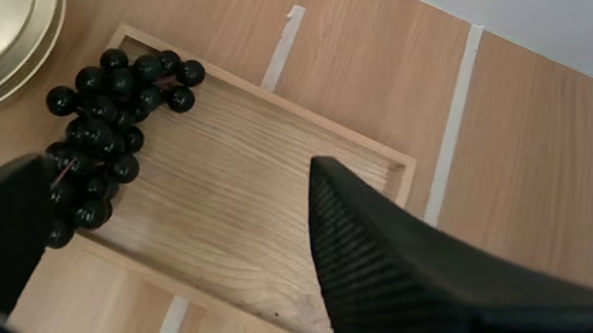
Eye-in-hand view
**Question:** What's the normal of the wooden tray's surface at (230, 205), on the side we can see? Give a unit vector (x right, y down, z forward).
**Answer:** [0.25, -0.07, -0.96]

